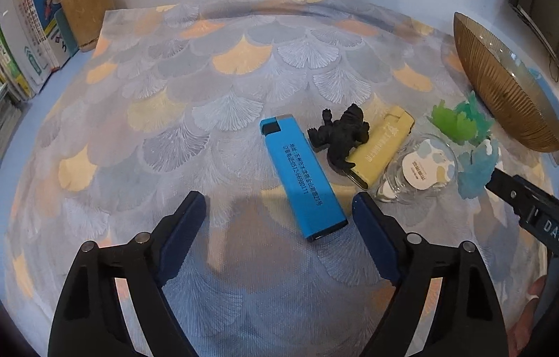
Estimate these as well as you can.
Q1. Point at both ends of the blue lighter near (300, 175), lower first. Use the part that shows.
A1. (327, 235) and (273, 115)

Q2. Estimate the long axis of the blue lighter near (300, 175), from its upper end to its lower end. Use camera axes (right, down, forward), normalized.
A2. [0.35, 0.87, -0.34]

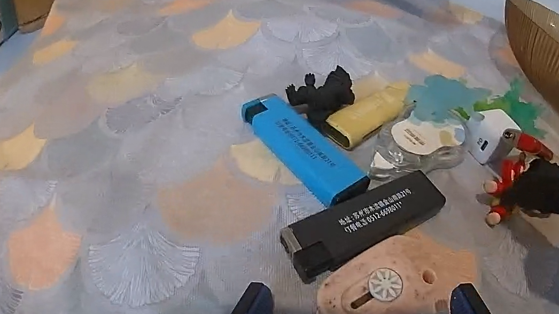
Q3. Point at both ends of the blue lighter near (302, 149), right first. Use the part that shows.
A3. (356, 200) and (249, 98)

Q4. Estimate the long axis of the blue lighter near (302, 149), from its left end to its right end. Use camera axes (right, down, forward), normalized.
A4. [0.60, 0.60, -0.53]

